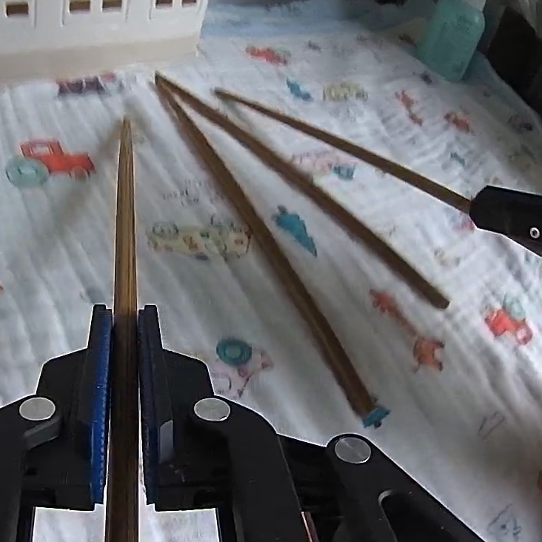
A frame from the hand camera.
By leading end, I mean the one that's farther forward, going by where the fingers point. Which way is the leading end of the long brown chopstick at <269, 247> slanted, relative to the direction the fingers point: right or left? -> Left.
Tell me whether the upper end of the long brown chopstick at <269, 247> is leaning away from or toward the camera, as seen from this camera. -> Away.
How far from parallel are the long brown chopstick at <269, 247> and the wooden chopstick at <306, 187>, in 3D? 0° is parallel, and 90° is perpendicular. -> 20 degrees.
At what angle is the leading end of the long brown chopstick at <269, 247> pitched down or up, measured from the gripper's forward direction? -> Up by 32 degrees.
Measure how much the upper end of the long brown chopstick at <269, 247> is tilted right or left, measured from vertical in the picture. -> Left by 33 degrees.
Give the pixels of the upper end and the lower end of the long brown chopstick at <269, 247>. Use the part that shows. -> <153, 78> and <373, 421>
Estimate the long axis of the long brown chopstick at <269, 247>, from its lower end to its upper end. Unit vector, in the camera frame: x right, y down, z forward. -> [-0.49, -0.78, 0.39]
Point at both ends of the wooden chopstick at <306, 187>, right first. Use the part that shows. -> <445, 309> and <157, 75>
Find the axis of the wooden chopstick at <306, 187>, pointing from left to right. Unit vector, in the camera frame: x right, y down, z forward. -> [0.73, 0.66, -0.17]
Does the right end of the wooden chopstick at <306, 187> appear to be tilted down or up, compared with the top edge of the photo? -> Down.
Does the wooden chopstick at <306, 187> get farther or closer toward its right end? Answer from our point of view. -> Closer.
